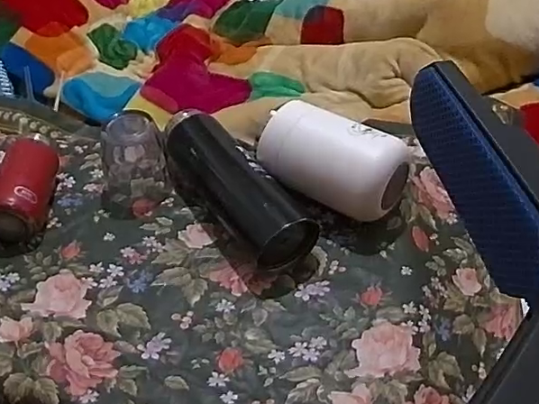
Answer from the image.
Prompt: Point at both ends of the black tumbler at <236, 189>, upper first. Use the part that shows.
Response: <173, 117> and <301, 259>

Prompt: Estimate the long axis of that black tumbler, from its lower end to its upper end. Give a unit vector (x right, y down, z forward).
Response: (-0.54, -0.58, 0.61)

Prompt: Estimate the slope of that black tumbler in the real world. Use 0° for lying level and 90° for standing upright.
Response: 1°

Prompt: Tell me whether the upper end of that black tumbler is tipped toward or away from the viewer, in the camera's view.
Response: away

